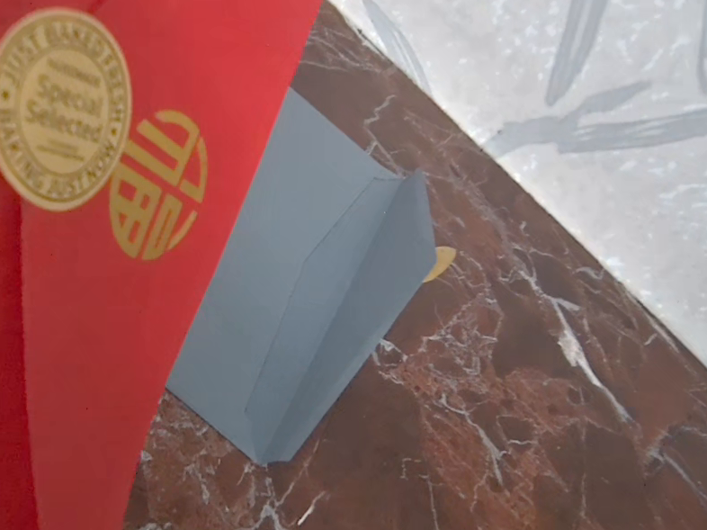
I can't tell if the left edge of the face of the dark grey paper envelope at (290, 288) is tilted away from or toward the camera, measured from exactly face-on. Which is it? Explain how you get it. Normal (right, down, forward): (0.52, -0.51, -0.68)
Result: toward
